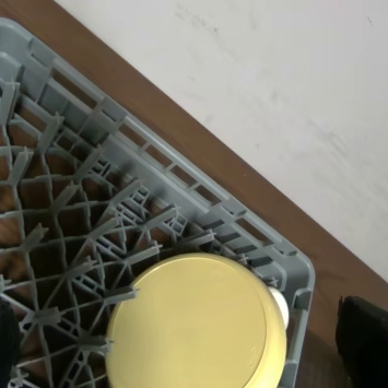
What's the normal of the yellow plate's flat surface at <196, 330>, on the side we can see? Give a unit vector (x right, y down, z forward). (-0.23, -0.66, -0.72)
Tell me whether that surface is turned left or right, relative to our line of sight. left
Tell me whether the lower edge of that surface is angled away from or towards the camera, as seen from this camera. towards the camera
